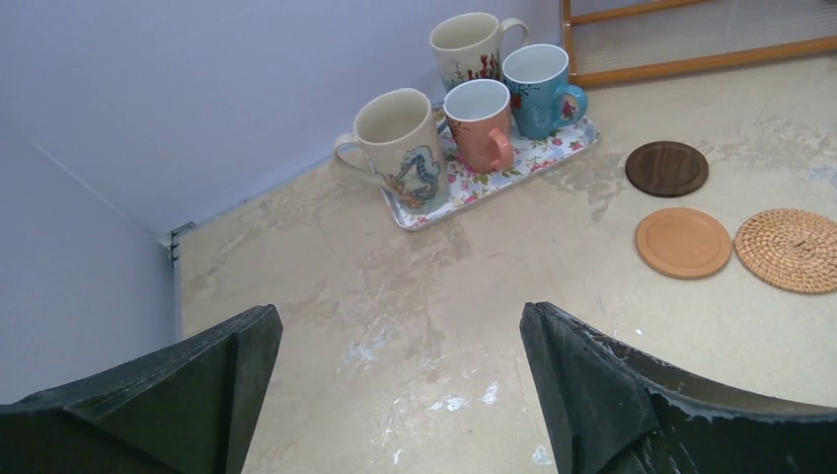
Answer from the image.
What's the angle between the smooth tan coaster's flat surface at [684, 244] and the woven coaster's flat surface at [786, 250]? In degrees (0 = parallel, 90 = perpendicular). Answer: 0 degrees
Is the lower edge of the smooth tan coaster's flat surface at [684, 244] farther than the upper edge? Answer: nope
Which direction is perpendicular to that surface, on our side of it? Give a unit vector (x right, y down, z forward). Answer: (-0.26, -0.58, -0.77)
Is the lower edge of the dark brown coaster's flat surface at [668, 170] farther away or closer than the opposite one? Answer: closer
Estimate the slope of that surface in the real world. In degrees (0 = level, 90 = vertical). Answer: 0 degrees
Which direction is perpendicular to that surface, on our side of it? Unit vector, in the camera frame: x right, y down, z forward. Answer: (-0.27, -0.58, -0.77)
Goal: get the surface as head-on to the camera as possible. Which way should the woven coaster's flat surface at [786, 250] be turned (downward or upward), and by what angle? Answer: turn it 37 degrees down
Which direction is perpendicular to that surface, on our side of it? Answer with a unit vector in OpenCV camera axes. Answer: (-0.26, -0.59, -0.77)
